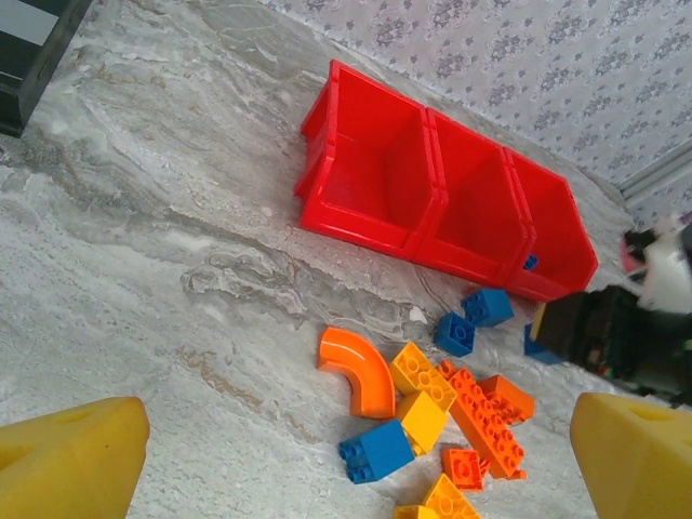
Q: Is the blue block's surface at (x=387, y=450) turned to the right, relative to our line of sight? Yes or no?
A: Yes.
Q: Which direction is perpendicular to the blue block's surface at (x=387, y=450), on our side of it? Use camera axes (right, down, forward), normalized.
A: x=0.46, y=-0.47, z=-0.76
